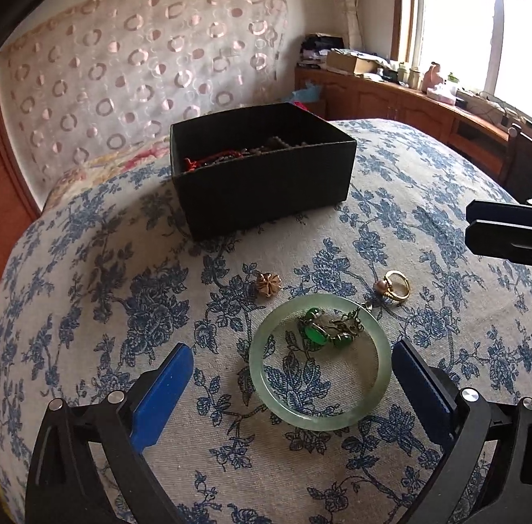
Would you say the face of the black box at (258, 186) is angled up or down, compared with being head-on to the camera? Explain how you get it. Normal (right, down, forward): (0.35, 0.71, -0.61)
Result: Down
